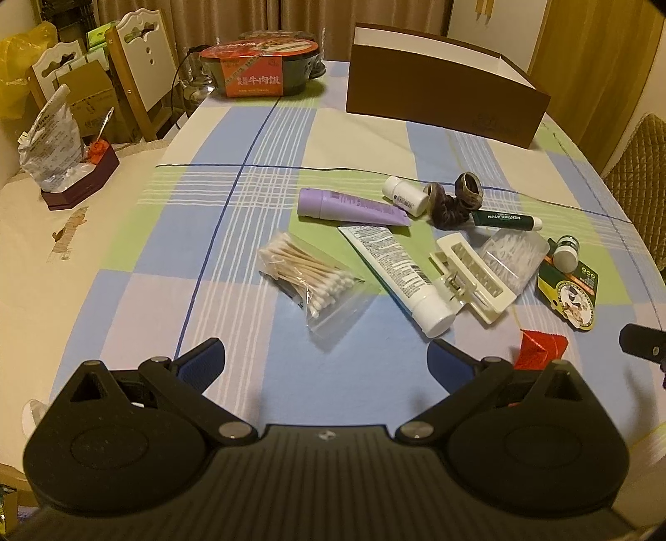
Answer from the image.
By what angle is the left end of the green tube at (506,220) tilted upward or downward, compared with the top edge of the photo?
7° upward

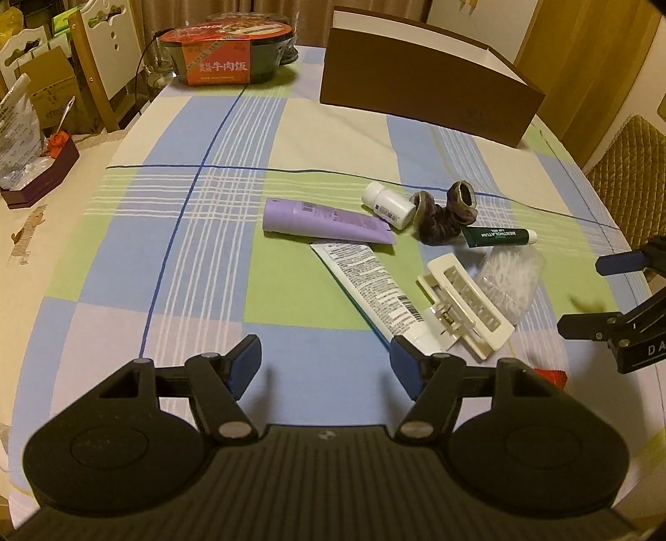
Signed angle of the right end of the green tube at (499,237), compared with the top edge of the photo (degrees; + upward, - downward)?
-1

